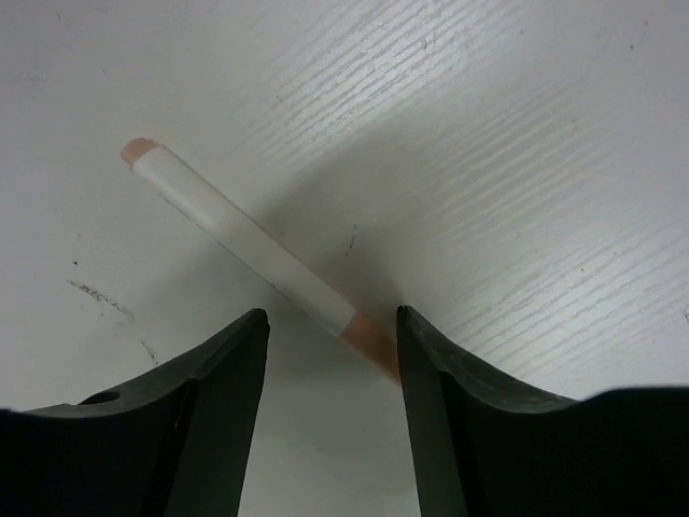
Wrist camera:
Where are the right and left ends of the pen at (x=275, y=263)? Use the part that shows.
(x=409, y=372) and (x=128, y=143)

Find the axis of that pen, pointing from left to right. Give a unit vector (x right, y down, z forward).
(0.76, 0.64, 0.13)

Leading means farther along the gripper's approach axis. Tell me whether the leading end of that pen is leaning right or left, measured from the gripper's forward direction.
Left

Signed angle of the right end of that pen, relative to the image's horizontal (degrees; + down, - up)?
39

